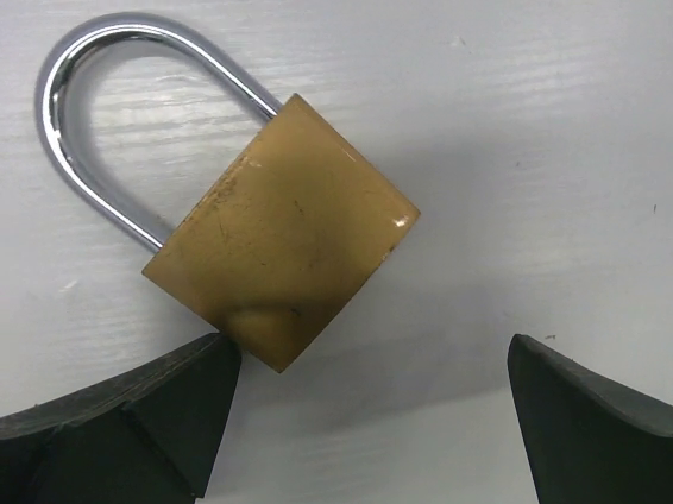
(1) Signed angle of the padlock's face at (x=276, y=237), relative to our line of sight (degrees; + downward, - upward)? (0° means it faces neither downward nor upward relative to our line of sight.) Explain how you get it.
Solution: Normal (right, down, forward): x=0.07, y=0.17, z=-0.98
Result: 8
